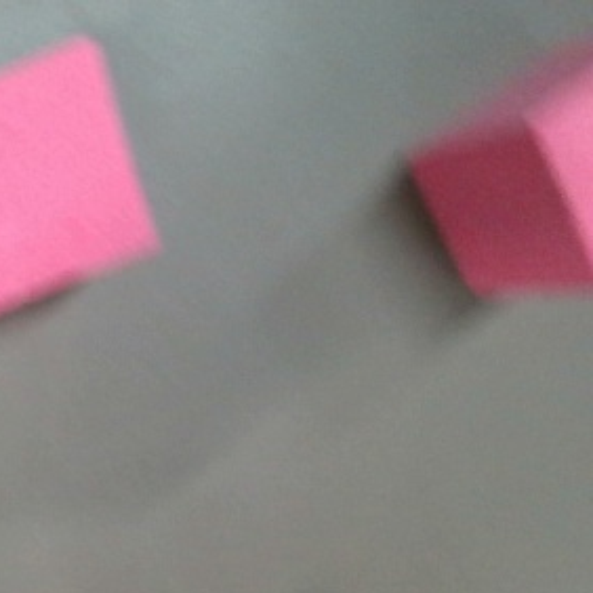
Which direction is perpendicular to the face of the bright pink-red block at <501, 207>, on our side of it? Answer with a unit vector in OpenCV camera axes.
(-0.72, 0.54, -0.43)
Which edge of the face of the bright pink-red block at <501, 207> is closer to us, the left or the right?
the right edge
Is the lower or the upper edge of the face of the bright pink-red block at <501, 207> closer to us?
the upper edge
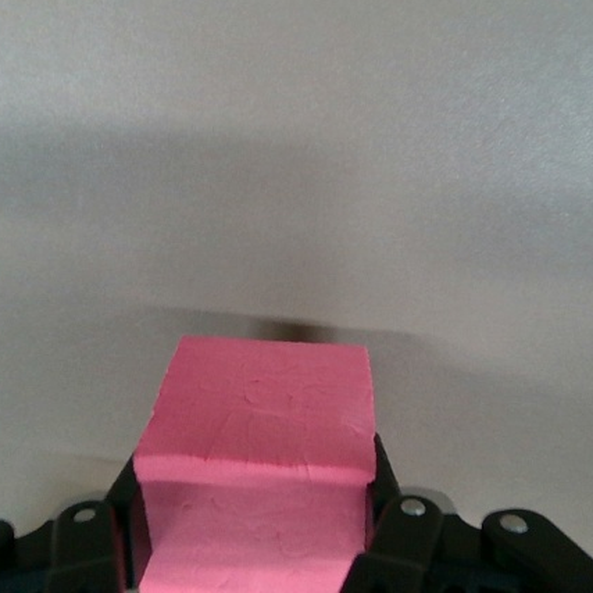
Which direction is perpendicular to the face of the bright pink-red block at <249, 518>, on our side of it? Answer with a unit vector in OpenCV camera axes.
(-0.01, 0.35, -0.94)
